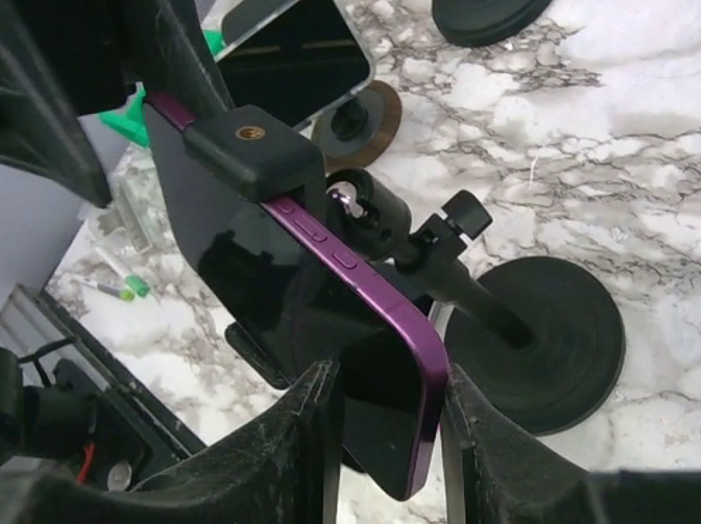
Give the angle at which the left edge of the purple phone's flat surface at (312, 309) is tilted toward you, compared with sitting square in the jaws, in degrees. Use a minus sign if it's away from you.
-47
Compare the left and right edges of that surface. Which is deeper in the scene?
the left edge
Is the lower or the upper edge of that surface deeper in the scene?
the lower edge
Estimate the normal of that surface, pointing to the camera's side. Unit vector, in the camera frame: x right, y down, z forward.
[-0.79, 0.36, -0.50]
